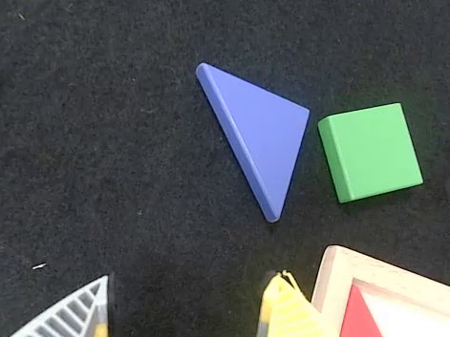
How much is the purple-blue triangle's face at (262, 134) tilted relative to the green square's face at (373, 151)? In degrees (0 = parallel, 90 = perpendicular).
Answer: 3 degrees.
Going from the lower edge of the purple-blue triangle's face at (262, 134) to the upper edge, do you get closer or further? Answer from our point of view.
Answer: Further.
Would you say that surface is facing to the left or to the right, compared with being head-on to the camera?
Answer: Right.
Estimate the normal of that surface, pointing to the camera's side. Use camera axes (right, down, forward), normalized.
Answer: x=0.38, y=-0.26, z=-0.89
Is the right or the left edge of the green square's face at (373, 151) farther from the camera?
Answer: Right.
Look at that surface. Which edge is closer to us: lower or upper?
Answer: Lower.
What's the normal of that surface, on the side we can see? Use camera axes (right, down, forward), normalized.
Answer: x=0.36, y=-0.22, z=-0.91
